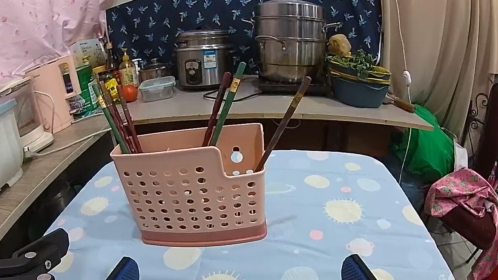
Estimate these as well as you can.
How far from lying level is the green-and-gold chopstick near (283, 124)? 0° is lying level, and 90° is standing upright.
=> 60°.
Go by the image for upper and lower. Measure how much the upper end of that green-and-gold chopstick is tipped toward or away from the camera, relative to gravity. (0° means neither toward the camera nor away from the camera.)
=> Away by 10°.
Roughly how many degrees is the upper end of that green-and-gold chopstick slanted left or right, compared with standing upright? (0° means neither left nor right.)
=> Right by 28°.
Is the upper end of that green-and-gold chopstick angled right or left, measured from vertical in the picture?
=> Right.
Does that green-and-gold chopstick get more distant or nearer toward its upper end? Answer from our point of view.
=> Nearer.
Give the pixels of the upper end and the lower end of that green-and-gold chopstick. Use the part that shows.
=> (309, 77) and (256, 172)
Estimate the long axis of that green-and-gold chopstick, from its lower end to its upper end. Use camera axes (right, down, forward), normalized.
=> (0.44, -0.86, -0.27)
